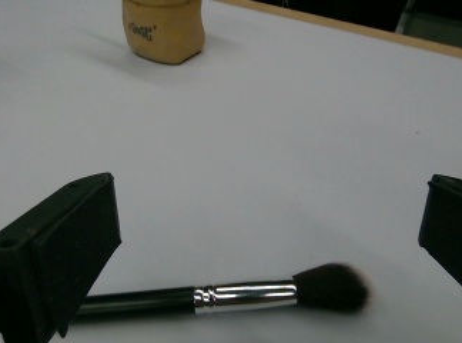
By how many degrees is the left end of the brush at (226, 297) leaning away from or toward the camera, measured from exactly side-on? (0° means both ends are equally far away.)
3° away

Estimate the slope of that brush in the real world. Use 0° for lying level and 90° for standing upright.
3°

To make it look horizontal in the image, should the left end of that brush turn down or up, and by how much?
Turn it 5° up

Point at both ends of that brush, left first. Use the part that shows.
(78, 309) and (367, 285)

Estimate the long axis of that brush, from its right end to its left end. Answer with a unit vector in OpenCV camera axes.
x=-1.00, y=0.07, z=0.00

